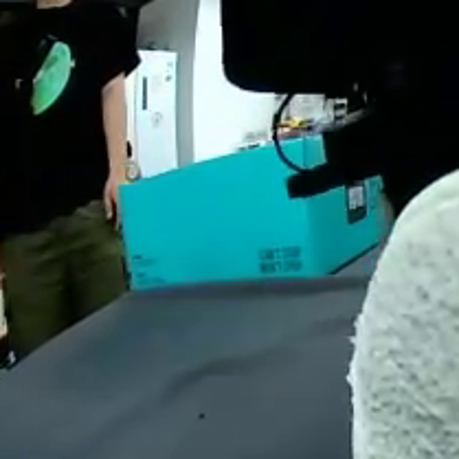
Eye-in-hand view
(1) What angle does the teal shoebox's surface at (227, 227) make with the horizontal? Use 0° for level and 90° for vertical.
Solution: 90°
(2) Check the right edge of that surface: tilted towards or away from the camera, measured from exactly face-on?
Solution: towards the camera
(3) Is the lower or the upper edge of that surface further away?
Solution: the lower edge
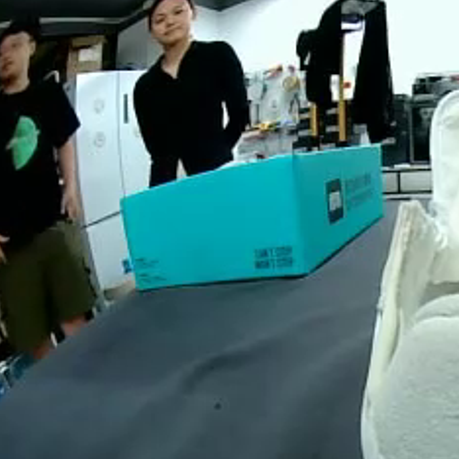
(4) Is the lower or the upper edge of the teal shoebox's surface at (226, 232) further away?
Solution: the lower edge
